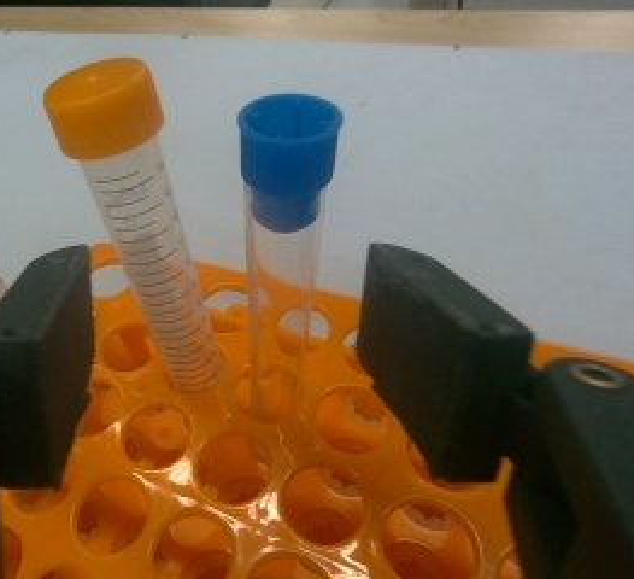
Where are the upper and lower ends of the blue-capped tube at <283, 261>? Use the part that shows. <289, 95> and <277, 421>
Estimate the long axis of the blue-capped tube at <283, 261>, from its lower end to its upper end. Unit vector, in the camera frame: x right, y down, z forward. x=0.07, y=-0.67, z=-0.74
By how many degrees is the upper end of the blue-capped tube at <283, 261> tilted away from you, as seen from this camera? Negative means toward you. -50
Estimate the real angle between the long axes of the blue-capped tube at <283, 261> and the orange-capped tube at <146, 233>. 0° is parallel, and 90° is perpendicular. 8 degrees.
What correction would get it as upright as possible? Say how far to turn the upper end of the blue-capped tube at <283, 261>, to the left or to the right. Turn it to the left by 5 degrees.
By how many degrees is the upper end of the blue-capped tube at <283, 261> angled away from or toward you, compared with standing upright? Away from me by 1 degree.
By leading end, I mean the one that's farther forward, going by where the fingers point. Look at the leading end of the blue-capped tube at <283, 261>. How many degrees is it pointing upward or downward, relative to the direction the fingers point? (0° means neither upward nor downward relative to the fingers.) Downward by 60 degrees.
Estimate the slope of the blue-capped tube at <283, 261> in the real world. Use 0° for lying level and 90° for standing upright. 85 degrees.
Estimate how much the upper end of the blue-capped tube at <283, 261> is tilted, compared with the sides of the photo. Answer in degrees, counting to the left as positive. -2
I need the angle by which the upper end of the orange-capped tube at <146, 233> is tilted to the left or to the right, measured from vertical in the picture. To the left by 19 degrees.
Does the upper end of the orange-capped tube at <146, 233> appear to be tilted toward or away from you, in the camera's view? Toward me.
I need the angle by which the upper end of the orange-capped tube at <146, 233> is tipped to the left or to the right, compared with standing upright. 0 degrees.
